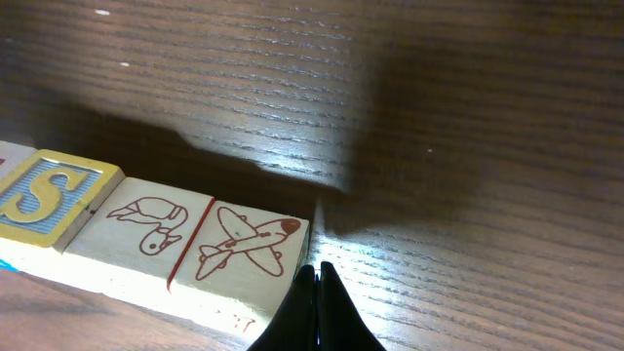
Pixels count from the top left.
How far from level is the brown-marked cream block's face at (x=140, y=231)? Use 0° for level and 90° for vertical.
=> 60°
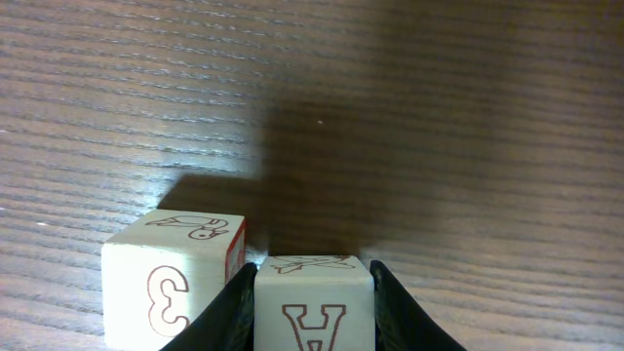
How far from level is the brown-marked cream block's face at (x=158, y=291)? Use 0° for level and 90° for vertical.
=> 3°
